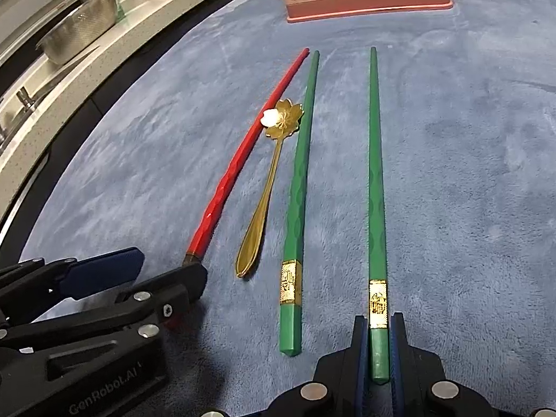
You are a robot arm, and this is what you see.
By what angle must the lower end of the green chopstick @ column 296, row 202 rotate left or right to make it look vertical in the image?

Turn it 5° right.

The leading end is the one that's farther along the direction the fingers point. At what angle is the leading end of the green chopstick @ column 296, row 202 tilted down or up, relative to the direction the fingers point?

43° up.

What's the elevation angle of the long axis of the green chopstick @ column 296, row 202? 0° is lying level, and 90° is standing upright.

1°.

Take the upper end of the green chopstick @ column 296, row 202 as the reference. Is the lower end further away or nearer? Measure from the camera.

Nearer.

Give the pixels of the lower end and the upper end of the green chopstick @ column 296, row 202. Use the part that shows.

column 289, row 356 and column 316, row 51

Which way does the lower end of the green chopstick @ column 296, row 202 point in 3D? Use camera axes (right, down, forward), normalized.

x=-0.10, y=0.78, z=-0.61

